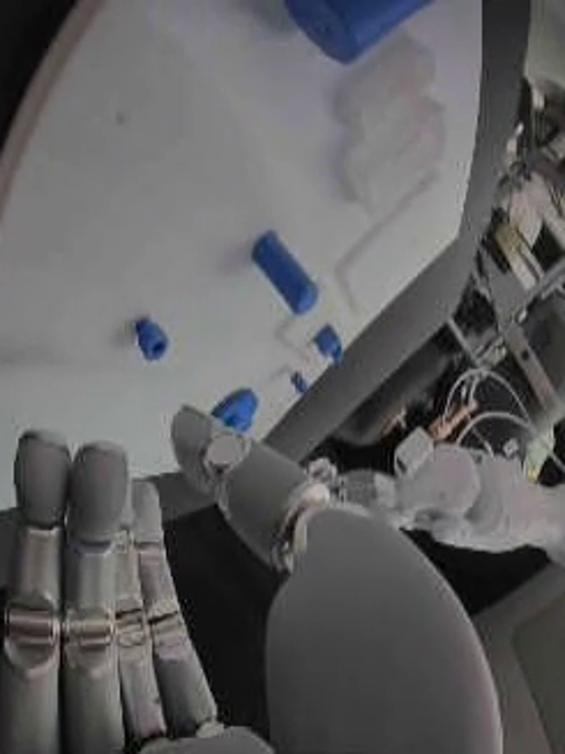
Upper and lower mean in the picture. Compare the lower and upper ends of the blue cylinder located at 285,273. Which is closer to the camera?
the lower end

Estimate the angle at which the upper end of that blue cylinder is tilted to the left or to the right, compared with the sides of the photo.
to the left by 37°

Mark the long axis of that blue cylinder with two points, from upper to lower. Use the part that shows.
258,239 and 310,309

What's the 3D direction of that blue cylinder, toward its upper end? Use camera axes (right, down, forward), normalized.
(-0.55, -0.76, 0.33)

